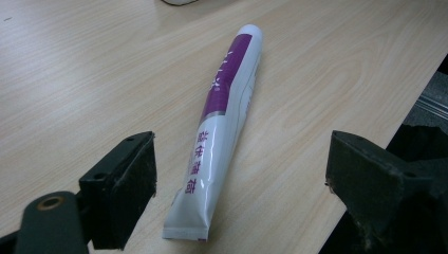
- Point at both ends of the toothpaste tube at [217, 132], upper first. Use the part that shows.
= [251, 24] and [181, 243]
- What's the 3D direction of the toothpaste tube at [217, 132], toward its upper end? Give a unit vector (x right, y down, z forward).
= x=0.23, y=-0.77, z=0.60
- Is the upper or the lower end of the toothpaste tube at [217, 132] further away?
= the upper end
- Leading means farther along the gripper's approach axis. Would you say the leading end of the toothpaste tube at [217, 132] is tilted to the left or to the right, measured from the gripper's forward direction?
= to the right
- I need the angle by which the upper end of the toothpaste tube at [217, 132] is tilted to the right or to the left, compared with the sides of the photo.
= 18° to the right
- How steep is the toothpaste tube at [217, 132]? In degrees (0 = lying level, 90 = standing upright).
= 0°
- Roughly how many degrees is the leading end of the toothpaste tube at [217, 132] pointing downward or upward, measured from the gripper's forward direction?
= 33° upward
